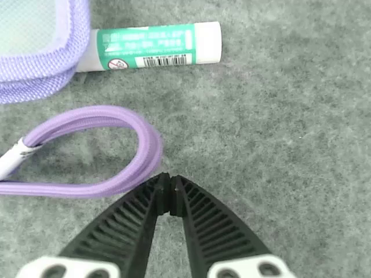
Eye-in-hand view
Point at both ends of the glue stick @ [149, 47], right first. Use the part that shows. [222, 41] and [72, 53]
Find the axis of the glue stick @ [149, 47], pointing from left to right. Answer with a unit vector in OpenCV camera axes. x=1.00, y=-0.08, z=-0.03
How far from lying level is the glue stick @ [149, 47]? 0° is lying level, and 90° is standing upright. 2°
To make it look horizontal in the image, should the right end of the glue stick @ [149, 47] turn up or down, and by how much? turn it 5° down
